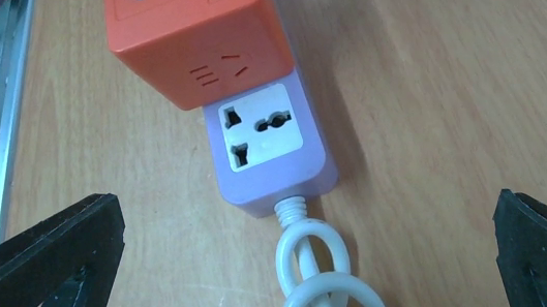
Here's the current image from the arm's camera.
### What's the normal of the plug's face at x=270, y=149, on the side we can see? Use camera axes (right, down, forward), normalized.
[-0.27, -0.27, -0.92]

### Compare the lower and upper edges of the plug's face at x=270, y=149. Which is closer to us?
the lower edge

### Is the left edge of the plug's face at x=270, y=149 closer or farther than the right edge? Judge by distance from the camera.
farther

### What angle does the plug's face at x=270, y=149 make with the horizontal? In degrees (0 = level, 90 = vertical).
1 deg

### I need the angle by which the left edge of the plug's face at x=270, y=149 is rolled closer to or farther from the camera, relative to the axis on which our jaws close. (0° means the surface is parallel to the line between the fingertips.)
farther from the camera by 11 deg

